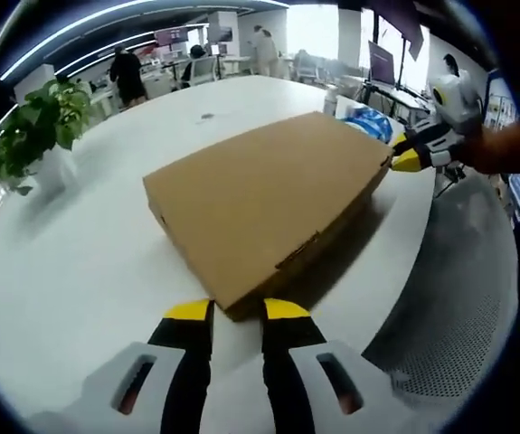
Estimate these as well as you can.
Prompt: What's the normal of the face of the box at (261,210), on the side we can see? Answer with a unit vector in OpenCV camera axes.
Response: (0.05, -0.62, -0.78)

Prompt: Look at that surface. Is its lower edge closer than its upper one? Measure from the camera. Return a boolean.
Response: True

